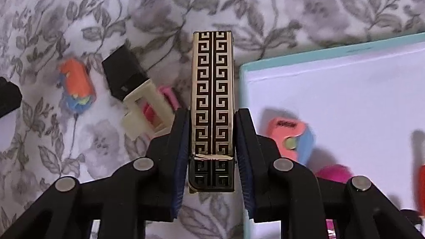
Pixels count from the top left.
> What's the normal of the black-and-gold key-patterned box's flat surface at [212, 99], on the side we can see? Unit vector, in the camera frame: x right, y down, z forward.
[-0.06, -0.19, -0.98]
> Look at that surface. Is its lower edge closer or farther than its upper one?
closer
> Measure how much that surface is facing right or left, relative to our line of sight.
3 degrees left
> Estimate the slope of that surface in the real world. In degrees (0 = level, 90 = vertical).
12 degrees
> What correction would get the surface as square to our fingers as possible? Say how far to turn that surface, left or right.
turn it 6 degrees right
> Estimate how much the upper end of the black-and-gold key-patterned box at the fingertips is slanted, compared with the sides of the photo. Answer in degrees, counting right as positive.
0
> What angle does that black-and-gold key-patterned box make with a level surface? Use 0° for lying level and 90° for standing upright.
4 degrees
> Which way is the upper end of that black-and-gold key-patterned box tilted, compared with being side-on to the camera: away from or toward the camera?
away from the camera
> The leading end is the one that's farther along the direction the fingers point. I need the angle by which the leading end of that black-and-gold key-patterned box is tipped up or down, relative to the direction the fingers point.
50 degrees up
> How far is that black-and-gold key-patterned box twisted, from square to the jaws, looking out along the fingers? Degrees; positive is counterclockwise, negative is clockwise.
0
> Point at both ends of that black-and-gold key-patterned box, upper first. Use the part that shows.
[212, 30] and [211, 193]
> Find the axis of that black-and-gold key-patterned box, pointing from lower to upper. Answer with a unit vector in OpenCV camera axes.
[0.00, -0.99, 0.15]
